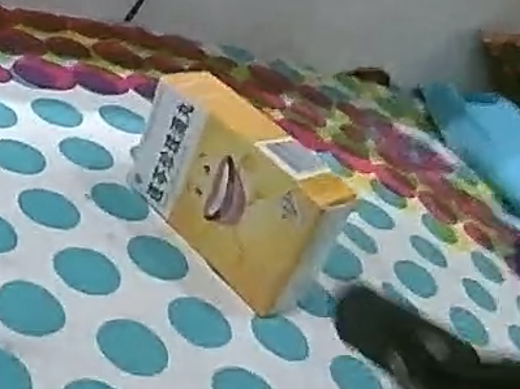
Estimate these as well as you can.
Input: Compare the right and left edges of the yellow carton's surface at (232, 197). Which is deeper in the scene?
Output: left
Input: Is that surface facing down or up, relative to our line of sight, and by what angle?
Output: 10 degrees down
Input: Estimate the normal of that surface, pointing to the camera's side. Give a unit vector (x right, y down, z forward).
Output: [-0.57, 0.14, -0.81]
